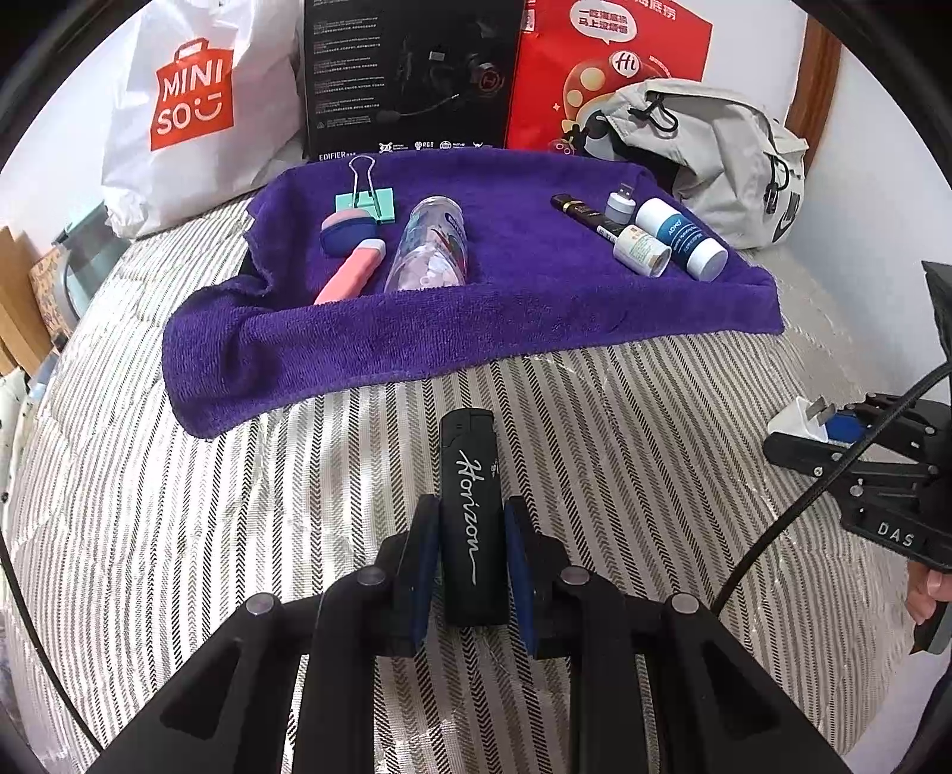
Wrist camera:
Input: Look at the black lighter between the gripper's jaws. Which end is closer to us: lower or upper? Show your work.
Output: Ends: upper <469, 407>; lower <476, 627>
Axis, lower to upper (right, down, forward): x=-0.04, y=-0.84, z=0.54
Result: The lower end.
